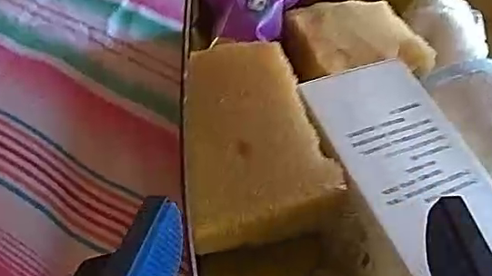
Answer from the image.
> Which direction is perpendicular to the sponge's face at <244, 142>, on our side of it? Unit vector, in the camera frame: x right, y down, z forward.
[-0.07, -0.48, -0.88]
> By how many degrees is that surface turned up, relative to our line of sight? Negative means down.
28
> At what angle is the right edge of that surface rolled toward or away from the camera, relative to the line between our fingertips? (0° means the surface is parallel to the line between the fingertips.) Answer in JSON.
{"direction": "none", "degrees": 0}
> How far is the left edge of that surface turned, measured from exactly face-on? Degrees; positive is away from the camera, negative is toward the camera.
4
